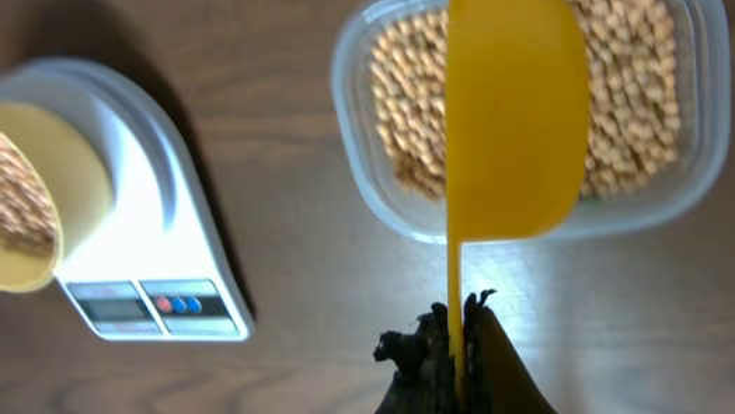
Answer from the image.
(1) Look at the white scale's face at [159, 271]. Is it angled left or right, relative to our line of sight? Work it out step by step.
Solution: Normal (right, down, forward): x=-0.32, y=0.50, z=-0.81
Result: left
